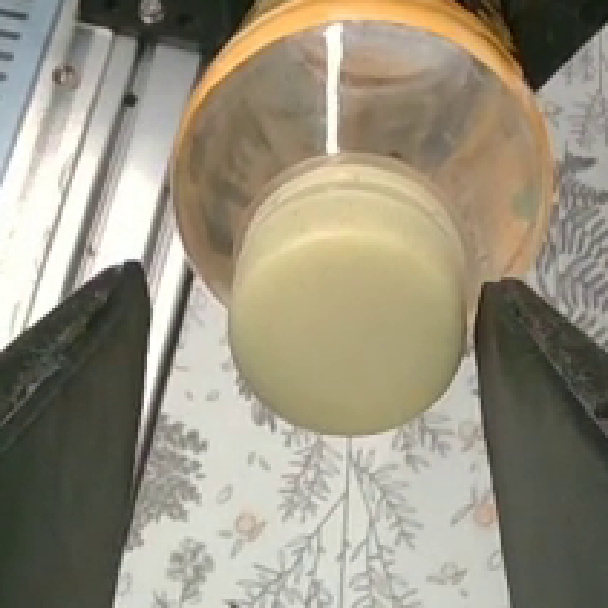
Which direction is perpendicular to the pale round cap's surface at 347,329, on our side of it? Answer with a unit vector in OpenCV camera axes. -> x=-0.01, y=0.42, z=-0.91
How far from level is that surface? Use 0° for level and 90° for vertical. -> 42 degrees
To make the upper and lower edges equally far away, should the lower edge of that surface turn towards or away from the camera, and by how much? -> turn it towards the camera by 26 degrees
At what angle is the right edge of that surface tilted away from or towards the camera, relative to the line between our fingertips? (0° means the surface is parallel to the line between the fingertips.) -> 0 degrees
